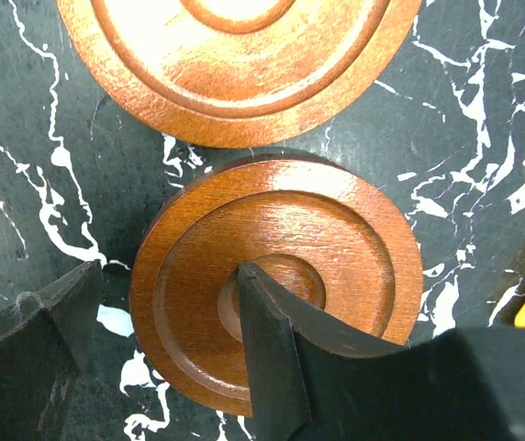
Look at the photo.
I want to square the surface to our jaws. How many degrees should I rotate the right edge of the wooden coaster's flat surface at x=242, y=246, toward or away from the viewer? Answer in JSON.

{"turn": "away", "degrees": 2}

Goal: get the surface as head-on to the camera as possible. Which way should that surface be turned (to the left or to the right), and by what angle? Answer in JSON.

{"turn": "left", "degrees": 6}

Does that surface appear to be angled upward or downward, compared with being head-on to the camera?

Down

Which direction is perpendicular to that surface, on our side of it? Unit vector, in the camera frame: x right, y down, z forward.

(0.15, 0.32, -0.94)

